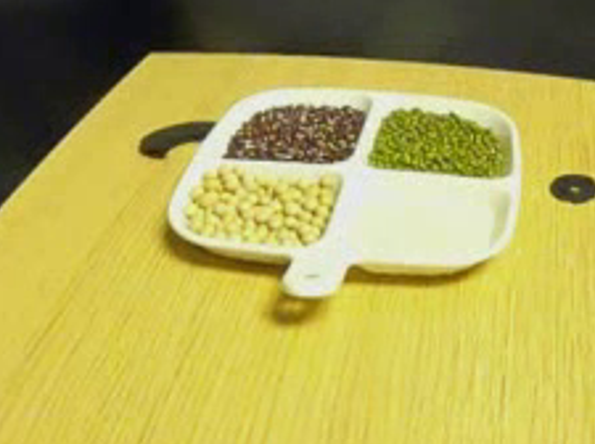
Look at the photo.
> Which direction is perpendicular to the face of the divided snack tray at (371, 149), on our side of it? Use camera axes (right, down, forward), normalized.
x=-0.02, y=-0.81, z=-0.58
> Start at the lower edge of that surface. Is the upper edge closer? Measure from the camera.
no
